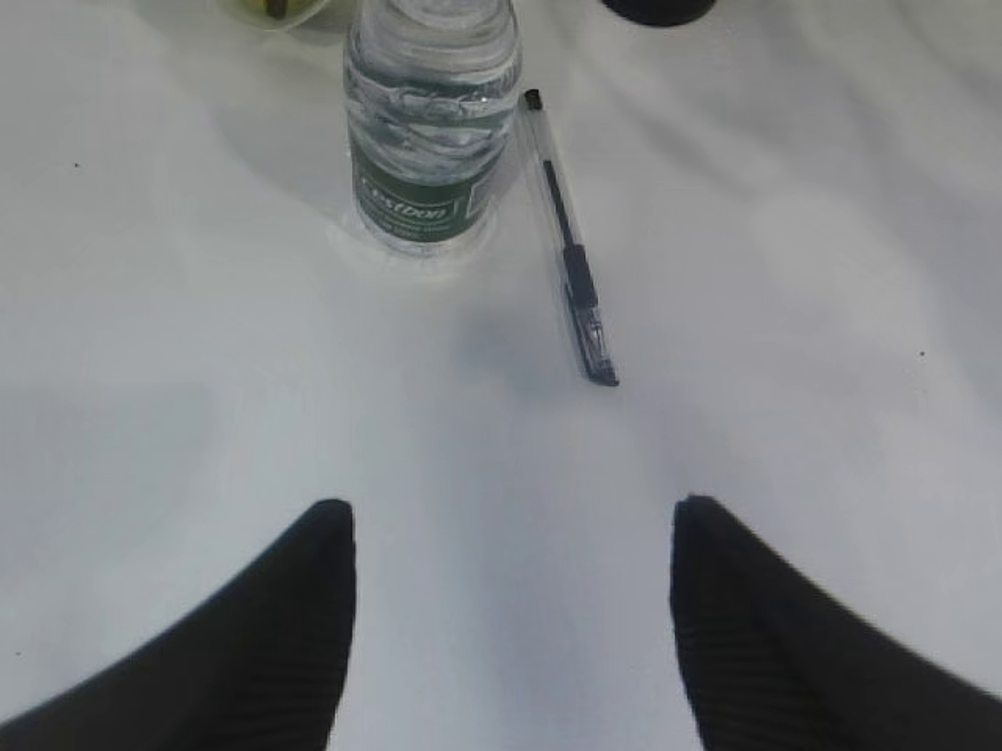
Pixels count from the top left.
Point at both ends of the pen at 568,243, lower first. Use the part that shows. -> 603,388 and 531,89
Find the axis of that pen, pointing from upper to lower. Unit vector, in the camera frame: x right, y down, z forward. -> (0.20, 0.95, -0.24)
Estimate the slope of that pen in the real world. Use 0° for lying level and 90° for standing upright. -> 2°
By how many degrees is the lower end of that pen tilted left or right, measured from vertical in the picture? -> 14° right
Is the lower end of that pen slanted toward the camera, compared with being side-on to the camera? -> yes
